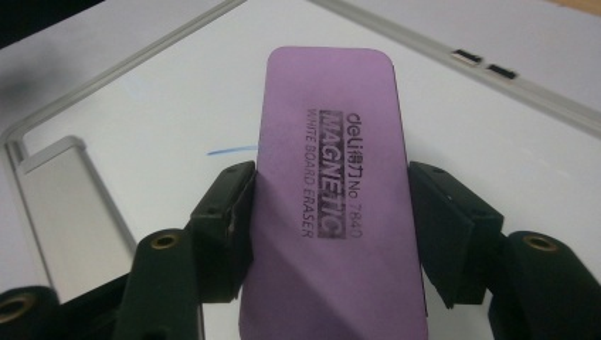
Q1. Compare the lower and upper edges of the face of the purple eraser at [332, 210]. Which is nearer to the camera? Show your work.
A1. Normal (right, down, forward): x=-0.02, y=-0.42, z=-0.91
Result: lower

